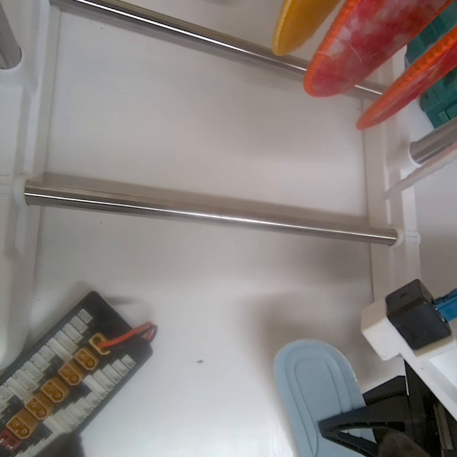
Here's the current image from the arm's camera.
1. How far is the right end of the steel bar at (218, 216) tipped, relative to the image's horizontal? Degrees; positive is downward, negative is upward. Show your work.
Ends: right (397, 239); left (24, 192)
Result: 7
